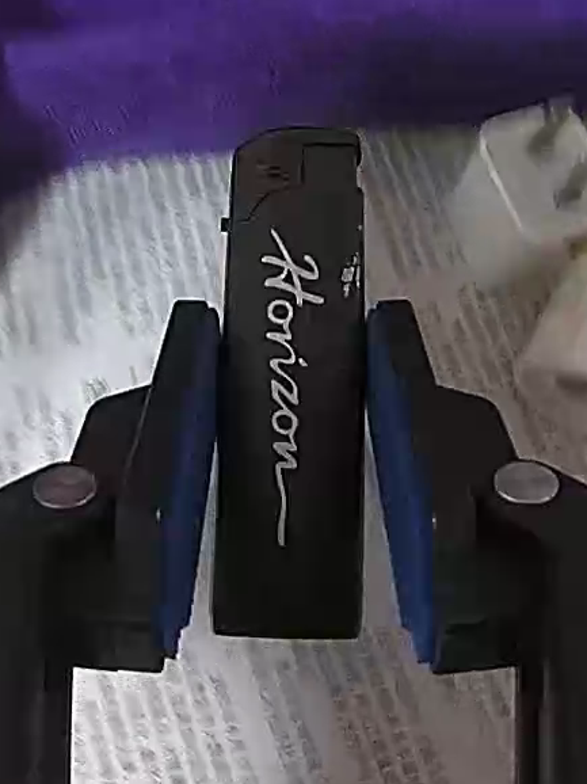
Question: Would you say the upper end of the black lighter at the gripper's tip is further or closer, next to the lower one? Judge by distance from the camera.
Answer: Further.

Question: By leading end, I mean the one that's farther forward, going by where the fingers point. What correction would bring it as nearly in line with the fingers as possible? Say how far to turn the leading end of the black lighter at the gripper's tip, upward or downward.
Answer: Turn it 46° downward.

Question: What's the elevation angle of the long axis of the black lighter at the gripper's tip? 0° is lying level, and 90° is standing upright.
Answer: 6°.

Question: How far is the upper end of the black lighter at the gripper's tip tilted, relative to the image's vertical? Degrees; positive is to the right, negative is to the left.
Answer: 1

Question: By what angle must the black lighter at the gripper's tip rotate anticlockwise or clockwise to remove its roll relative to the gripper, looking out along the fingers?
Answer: Turn it 1° anticlockwise.

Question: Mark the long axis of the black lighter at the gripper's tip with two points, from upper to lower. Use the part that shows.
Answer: (296,128) and (290,640)

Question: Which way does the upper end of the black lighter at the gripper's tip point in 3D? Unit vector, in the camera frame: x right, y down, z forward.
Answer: (0.01, -0.99, 0.16)

